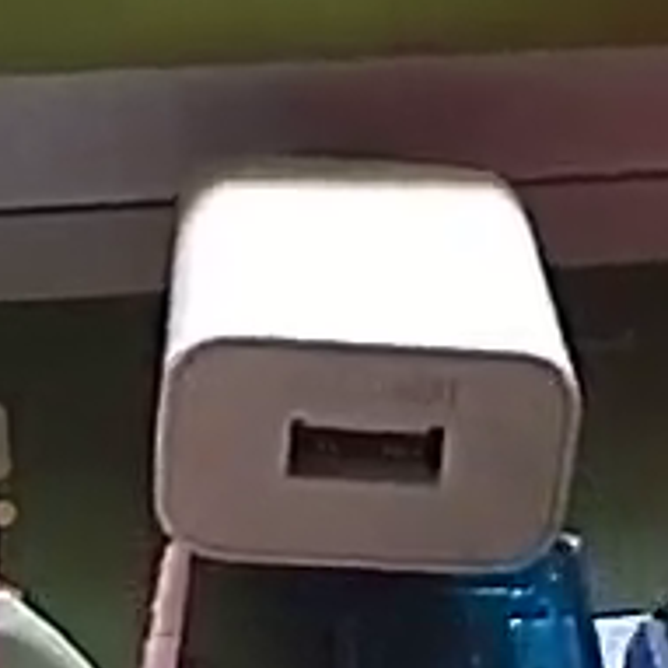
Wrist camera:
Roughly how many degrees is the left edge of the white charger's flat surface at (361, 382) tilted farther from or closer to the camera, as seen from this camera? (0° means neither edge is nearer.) 3 deg closer.
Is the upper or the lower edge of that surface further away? Lower.
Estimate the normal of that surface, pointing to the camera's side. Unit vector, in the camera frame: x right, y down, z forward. [0.04, 0.38, -0.93]
